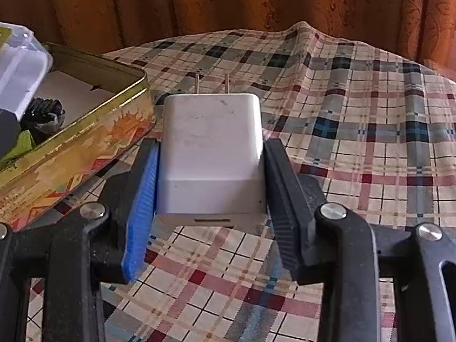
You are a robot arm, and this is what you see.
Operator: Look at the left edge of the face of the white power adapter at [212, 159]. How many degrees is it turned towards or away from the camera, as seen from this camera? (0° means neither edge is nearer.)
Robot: Towards by 1°.
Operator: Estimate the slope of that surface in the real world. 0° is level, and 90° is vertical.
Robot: 27°.
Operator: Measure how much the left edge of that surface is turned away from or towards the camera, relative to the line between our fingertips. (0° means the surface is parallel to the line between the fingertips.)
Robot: Towards by 1°.
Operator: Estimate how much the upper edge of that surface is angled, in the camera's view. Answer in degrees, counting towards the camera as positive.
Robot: -21
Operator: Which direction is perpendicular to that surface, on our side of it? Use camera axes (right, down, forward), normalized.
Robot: [0.06, -0.33, -0.94]
